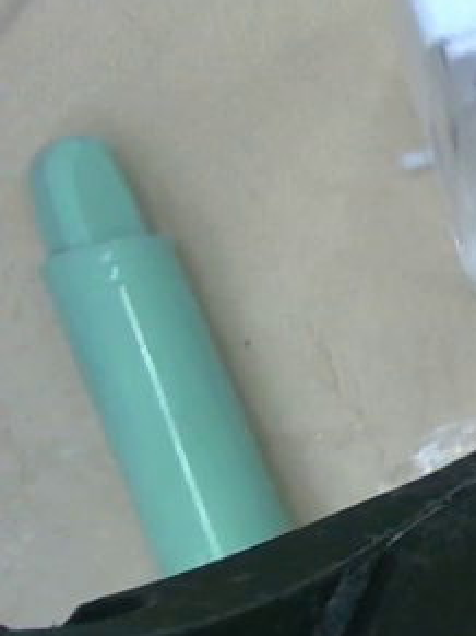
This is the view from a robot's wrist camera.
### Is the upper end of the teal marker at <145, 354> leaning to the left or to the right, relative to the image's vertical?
to the left

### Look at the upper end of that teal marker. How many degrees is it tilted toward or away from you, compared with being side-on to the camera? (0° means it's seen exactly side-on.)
9 degrees away from me

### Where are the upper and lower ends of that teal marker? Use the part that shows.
<57, 140> and <226, 555>

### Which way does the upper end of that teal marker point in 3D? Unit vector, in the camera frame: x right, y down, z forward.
[-0.31, -0.94, 0.15]

